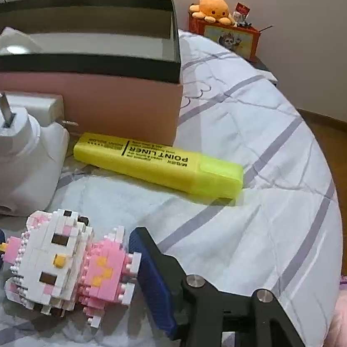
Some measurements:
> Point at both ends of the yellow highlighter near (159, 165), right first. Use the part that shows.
(242, 188) and (74, 143)
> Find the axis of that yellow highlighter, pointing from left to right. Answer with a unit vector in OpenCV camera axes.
(0.97, 0.26, -0.04)
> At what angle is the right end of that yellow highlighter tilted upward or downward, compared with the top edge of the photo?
15° down.
